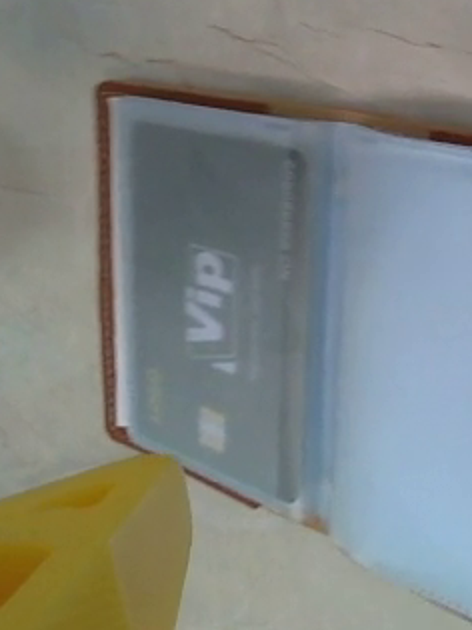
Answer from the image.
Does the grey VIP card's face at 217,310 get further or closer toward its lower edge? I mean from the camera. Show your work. Normal (right, down, forward): x=-0.68, y=0.28, z=-0.68
Result: Further
